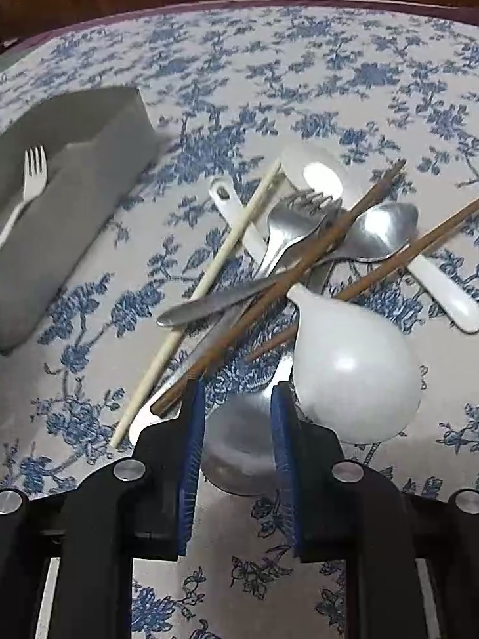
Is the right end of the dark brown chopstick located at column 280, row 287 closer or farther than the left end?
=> farther
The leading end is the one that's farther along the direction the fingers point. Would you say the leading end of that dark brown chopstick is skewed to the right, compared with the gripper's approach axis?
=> yes
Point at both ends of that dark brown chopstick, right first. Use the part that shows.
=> column 405, row 161 and column 153, row 412
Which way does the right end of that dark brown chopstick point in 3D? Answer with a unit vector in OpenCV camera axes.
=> [0.69, -0.67, 0.27]
